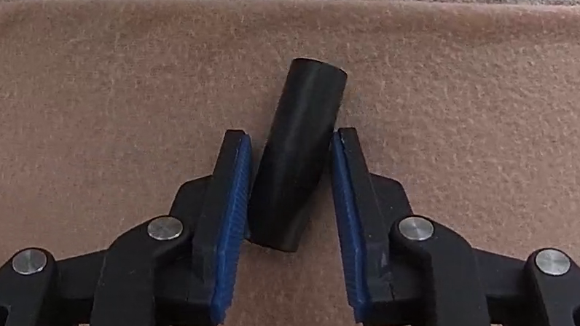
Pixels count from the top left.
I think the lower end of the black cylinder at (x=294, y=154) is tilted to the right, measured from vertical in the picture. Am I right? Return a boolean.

false

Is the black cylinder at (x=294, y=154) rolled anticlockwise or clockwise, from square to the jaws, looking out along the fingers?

clockwise

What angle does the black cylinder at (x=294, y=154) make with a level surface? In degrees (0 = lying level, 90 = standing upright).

3°

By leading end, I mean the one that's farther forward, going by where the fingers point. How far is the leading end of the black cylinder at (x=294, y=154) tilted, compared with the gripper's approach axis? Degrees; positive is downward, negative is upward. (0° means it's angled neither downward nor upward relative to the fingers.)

-58

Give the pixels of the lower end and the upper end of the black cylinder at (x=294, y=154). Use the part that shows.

(x=267, y=246) and (x=320, y=61)

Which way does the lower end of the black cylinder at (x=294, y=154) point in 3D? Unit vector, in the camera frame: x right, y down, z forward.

x=-0.27, y=0.96, z=0.01

